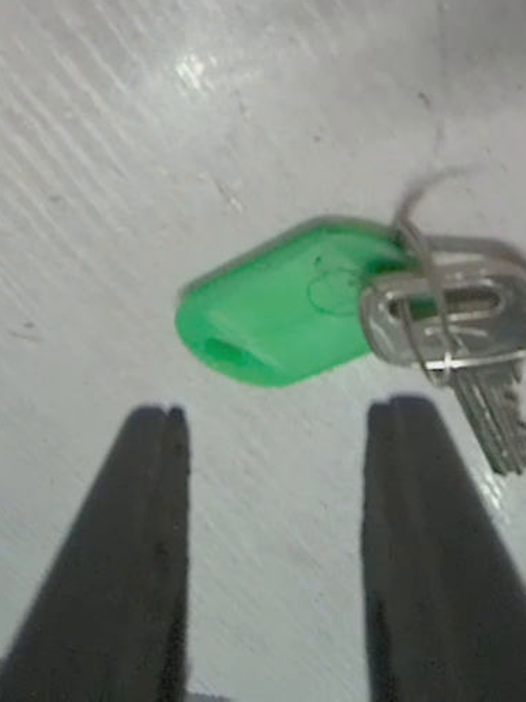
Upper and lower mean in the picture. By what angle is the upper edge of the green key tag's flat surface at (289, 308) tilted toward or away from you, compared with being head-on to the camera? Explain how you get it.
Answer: Normal (right, down, forward): [-0.20, 0.88, -0.44]
Result: 61 degrees toward.
